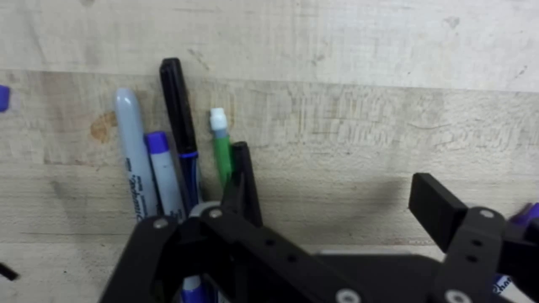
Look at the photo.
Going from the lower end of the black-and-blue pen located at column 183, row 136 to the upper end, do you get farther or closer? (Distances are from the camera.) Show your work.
Ends: upper column 167, row 58; lower column 199, row 211
Axis, lower to upper (right, down, forward): (-0.11, -0.95, -0.30)
Result: closer
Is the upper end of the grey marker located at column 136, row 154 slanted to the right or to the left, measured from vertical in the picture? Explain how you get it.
Ends: upper column 124, row 87; lower column 147, row 219
Result: left
